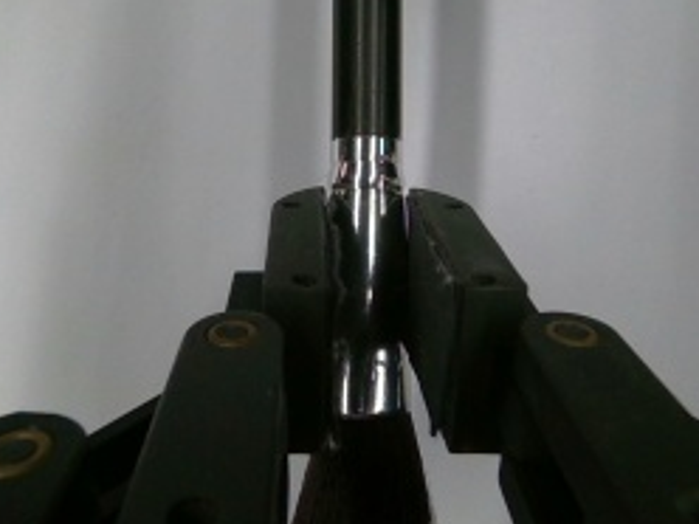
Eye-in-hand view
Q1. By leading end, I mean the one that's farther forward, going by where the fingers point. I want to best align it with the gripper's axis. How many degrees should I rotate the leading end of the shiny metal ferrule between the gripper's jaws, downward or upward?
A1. Turn it down by 71 degrees.

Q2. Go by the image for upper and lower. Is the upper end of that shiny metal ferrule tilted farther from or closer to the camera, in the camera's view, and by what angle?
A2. Closer by 2 degrees.

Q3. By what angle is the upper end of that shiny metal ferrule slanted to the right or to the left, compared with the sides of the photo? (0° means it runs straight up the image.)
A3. Left by 1 degree.

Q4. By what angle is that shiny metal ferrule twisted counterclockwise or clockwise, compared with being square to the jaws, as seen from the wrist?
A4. CCW by 1 degree.

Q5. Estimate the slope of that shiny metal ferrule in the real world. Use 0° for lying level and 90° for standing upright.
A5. 3 degrees.

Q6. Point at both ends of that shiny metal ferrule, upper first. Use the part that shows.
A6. x=364, y=136 and x=371, y=415

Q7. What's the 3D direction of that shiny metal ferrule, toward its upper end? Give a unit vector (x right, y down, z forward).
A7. x=-0.02, y=-1.00, z=-0.01

